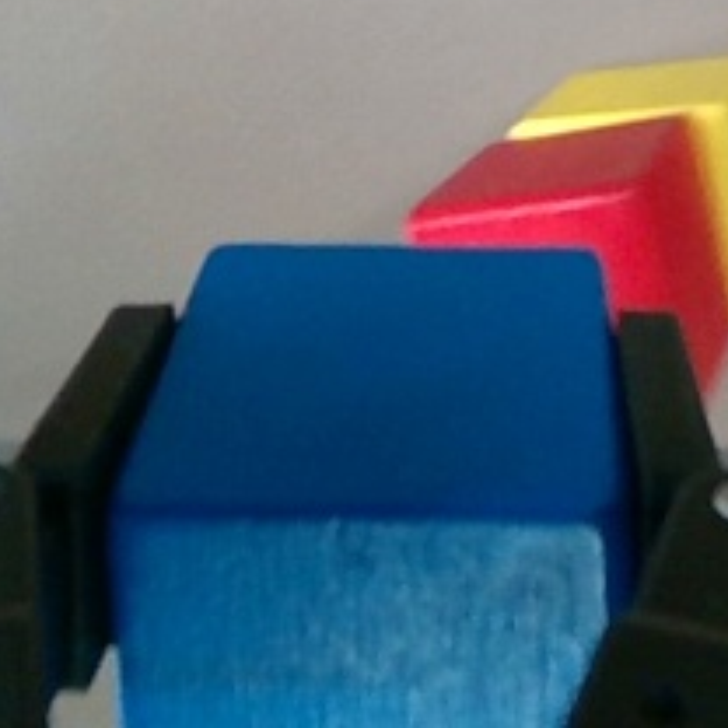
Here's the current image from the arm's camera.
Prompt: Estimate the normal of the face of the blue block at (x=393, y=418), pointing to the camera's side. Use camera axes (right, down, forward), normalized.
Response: [-0.07, -0.80, -0.60]

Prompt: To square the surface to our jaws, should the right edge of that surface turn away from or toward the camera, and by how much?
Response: turn it away from the camera by 1°

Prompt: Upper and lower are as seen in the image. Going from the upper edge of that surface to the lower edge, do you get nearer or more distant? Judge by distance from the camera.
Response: nearer

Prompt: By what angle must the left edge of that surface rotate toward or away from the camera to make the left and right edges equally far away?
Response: turn it toward the camera by 5°

